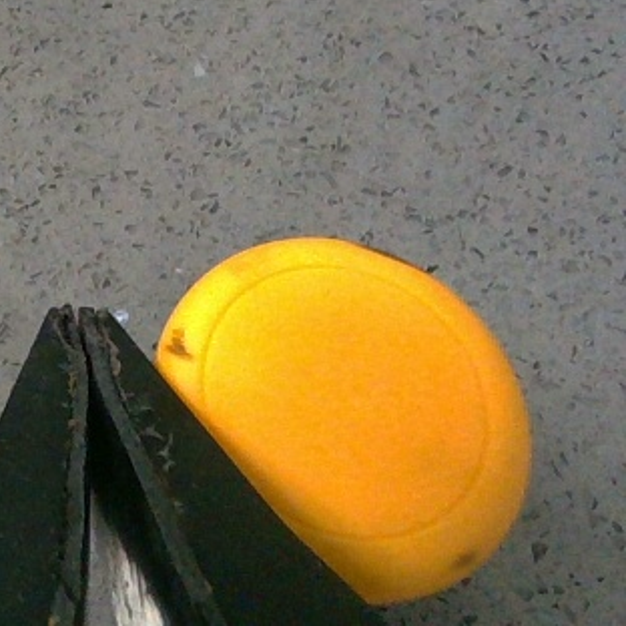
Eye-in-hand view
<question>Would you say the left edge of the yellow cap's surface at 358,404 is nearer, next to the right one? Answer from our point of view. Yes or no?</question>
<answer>Yes</answer>
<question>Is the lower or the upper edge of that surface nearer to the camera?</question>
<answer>The lower edge</answer>
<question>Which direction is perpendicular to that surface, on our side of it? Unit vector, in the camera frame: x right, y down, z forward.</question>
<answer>(0.20, -0.38, -0.91)</answer>
